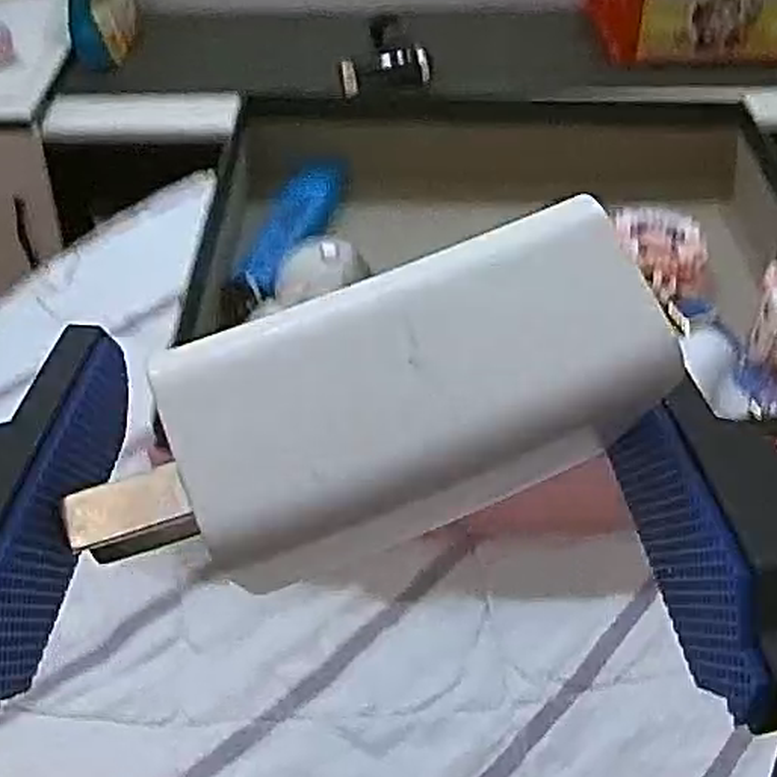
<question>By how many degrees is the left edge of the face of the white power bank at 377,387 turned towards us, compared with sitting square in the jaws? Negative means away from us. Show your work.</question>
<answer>Normal (right, down, forward): (0.01, -0.23, -0.97)
Line between the fingertips: (1.00, 0.00, 0.05)
Result: -2</answer>
